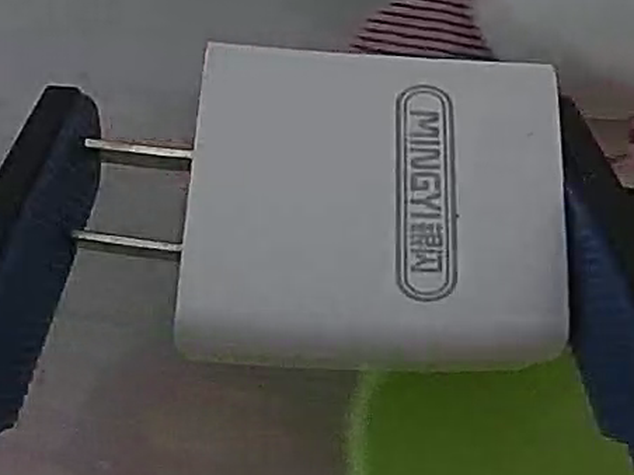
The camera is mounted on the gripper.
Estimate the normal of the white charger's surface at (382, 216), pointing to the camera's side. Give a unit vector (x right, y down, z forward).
x=0.07, y=-0.21, z=-0.98
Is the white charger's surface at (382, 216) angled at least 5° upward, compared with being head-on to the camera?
Yes
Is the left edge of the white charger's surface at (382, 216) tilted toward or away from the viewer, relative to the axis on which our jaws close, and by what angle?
2° toward the viewer
